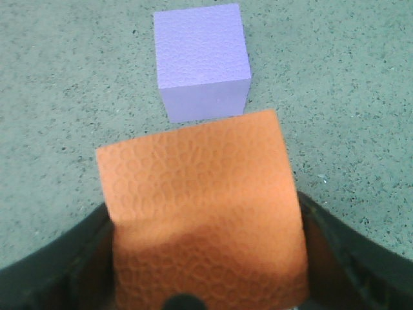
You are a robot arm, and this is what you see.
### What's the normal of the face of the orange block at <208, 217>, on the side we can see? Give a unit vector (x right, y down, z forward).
(0.06, -0.18, -0.98)

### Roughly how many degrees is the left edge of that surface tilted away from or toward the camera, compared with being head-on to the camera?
4 deg toward

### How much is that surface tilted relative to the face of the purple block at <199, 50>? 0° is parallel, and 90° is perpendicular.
8 deg

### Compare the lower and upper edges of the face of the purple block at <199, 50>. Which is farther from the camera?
upper

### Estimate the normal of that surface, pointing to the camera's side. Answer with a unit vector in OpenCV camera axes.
(-0.04, -0.29, -0.96)

